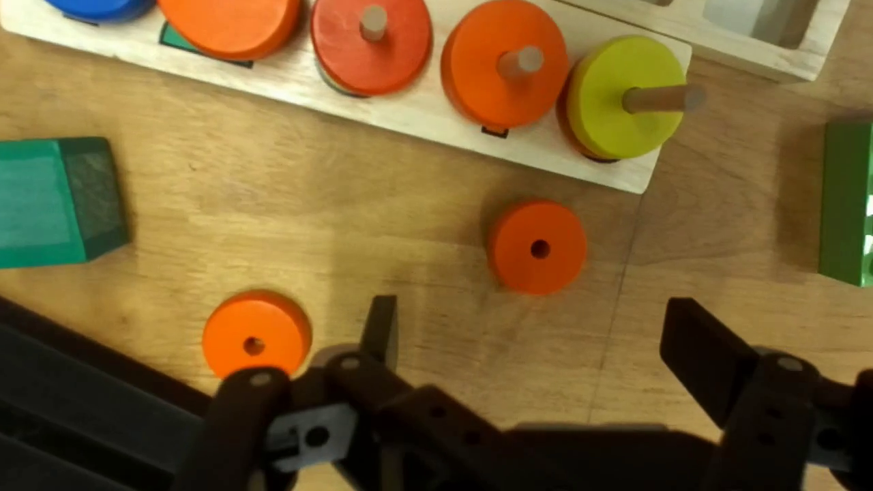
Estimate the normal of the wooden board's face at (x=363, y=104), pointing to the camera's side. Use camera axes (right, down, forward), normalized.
x=0.09, y=0.27, z=-0.96

